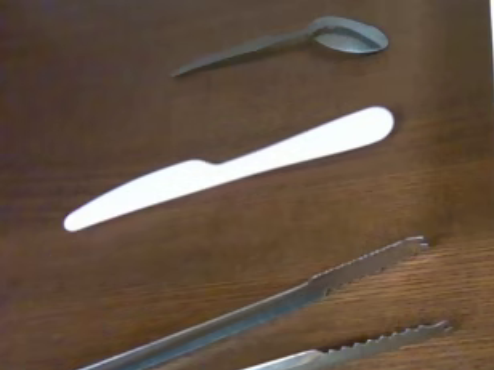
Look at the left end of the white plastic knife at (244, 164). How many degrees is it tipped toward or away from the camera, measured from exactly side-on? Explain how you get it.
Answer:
Ends: left (59, 217); right (394, 122)
Axis, right to left (right, down, forward): (-0.85, 0.29, 0.44)
Result: 28° away from the camera
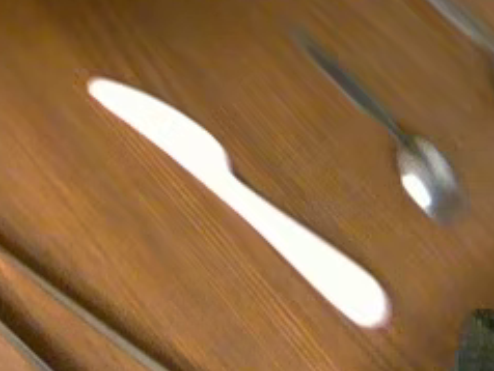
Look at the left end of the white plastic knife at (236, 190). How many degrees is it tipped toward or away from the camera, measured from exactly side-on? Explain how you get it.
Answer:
Ends: left (99, 68); right (385, 322)
Axis, right to left (right, down, forward): (-0.74, -0.66, 0.12)
Result: 8° away from the camera
